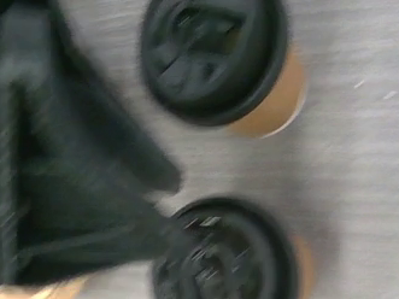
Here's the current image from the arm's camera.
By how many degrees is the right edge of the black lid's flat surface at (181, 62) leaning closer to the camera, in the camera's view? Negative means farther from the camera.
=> 27
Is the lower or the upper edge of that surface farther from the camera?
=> the upper edge
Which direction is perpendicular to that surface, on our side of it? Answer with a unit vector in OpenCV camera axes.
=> x=-0.39, y=-0.24, z=-0.89
